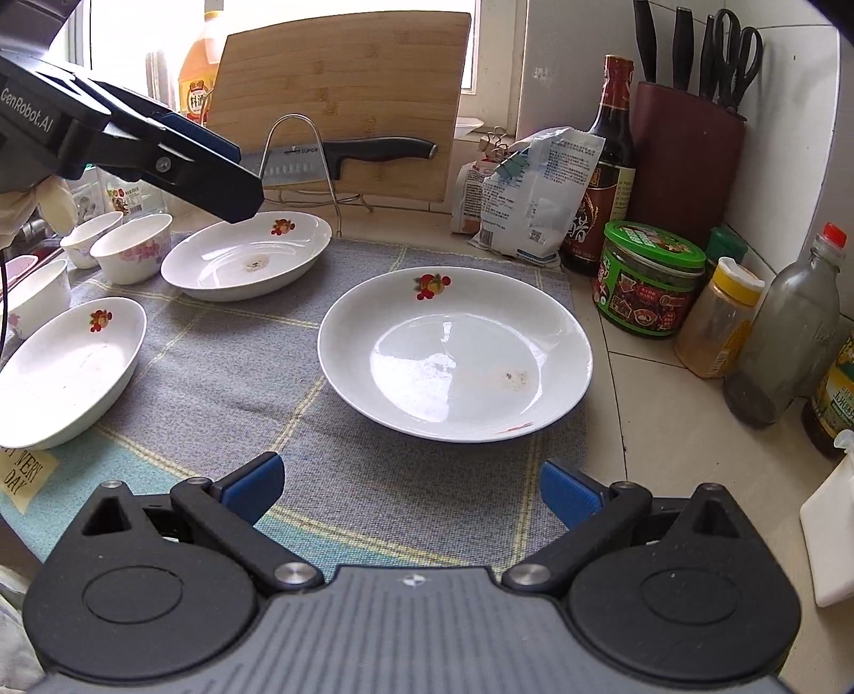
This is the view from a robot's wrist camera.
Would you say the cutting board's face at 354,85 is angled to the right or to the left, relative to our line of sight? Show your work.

Normal (right, down, forward): [-0.19, 0.26, -0.95]
Result: To the left

